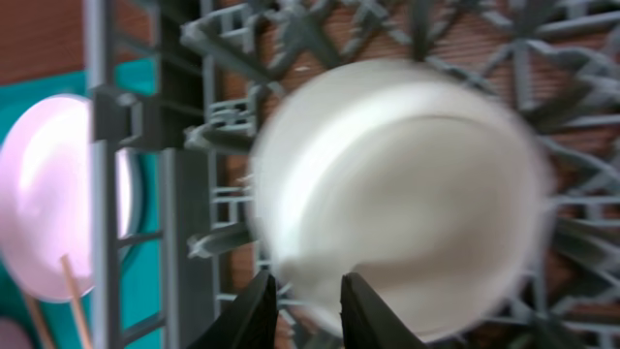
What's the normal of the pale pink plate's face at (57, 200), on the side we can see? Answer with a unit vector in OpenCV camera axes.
(-0.30, -0.02, -0.95)
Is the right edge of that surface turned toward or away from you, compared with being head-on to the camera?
Toward.
